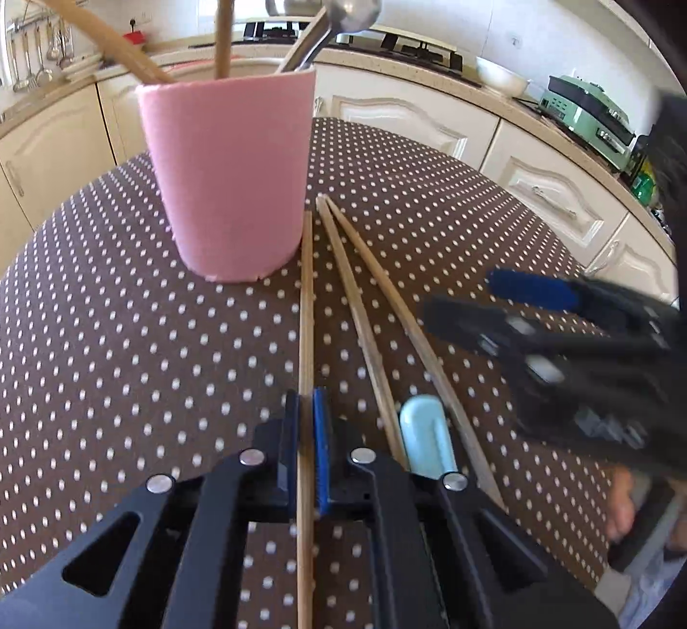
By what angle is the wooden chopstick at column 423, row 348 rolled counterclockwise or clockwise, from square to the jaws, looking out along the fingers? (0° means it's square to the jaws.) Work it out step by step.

Ends: upper column 325, row 195; lower column 498, row 510
Axis, lower to upper (right, down, forward): [-0.39, -0.79, 0.47]
Fingers: [-0.14, -0.24, 0.96]
Result: CCW by 27 deg

